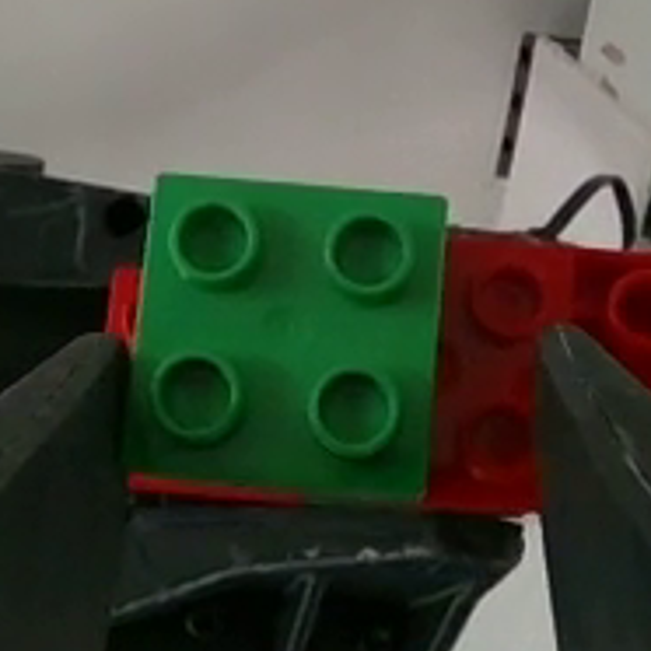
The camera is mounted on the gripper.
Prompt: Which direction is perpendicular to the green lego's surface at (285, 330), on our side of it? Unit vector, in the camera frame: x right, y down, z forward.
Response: (-0.04, -0.06, -1.00)

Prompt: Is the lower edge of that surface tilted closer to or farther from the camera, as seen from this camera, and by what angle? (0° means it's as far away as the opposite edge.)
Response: Closer to the camera by 3 degrees

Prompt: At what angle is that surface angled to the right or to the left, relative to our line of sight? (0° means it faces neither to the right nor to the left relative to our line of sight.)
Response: To the left by 4 degrees

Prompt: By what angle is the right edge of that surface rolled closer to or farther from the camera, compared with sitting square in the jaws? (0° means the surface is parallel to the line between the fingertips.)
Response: 0 degrees

